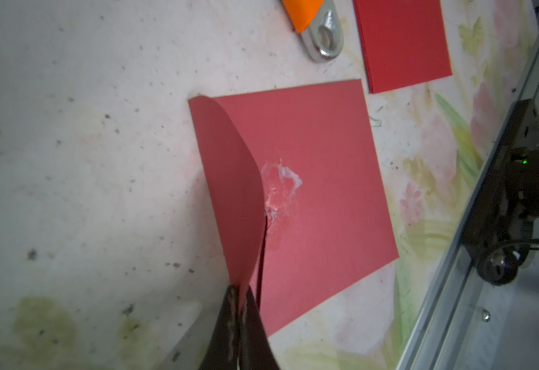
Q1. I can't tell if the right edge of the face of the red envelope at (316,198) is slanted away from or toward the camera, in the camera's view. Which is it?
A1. away from the camera

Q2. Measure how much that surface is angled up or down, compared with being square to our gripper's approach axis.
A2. 27° up

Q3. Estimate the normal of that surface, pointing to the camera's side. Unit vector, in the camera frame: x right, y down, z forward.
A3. (0.54, 0.02, -0.84)

